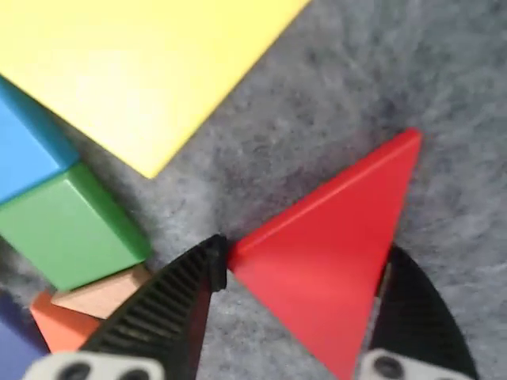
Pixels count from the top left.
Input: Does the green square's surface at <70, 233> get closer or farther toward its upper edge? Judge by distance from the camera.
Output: closer
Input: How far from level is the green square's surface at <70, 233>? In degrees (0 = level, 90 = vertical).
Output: 2 degrees
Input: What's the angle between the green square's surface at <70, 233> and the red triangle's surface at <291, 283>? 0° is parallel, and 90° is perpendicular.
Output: 0 degrees
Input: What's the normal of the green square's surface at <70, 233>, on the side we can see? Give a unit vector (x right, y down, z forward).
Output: x=-0.03, y=0.52, z=-0.85
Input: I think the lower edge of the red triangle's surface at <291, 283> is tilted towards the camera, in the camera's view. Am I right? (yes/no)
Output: no
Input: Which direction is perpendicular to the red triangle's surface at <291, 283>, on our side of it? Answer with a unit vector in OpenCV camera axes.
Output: x=-0.04, y=0.52, z=-0.85
